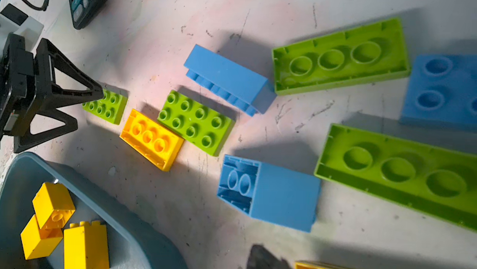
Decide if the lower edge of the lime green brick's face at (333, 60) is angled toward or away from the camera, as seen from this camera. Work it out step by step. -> Normal (right, down, forward): [-0.32, -0.07, -0.95]
Result: Toward
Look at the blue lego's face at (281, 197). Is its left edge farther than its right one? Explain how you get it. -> Normal (right, down, forward): [0.45, 0.02, -0.89]
Result: Nope
